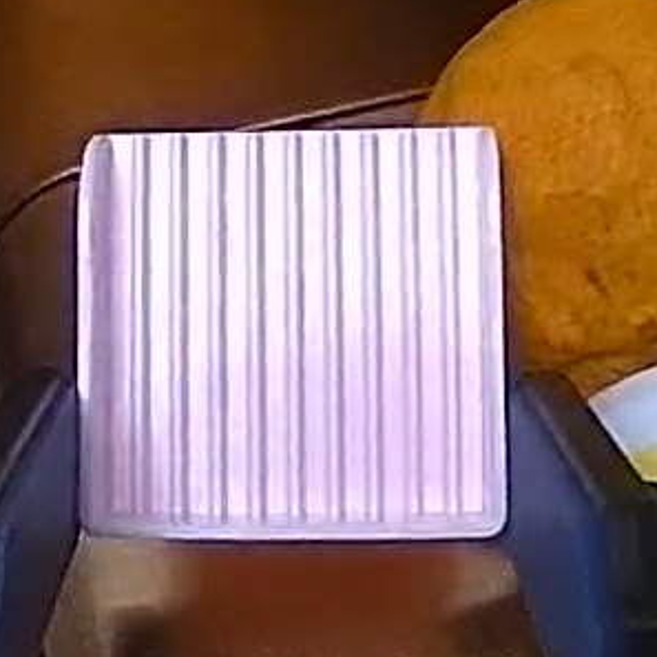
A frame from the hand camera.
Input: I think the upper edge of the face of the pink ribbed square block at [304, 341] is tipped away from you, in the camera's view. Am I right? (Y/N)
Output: Y
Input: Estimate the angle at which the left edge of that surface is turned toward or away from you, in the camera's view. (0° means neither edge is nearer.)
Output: 4 deg away.
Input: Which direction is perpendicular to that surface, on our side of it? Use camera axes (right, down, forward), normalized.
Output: [-0.05, -0.17, -0.98]
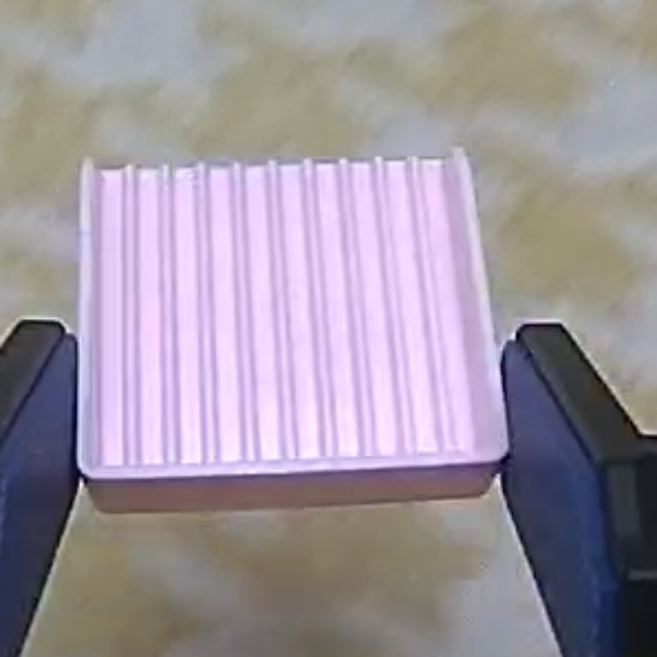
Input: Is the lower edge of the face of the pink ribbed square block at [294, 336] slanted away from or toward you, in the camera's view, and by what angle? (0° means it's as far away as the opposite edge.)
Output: 31 deg toward.
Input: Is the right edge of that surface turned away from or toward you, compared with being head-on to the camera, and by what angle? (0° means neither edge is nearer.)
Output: 0 deg.
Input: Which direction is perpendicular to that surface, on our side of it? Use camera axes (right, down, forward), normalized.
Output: [0.01, -0.51, -0.86]
